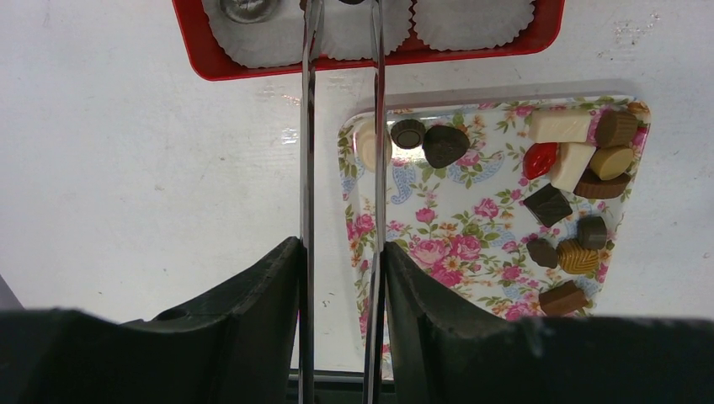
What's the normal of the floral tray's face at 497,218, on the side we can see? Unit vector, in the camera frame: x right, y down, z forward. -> [-0.10, 0.48, -0.87]
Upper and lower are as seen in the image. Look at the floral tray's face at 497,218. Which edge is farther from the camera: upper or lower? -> Lower.
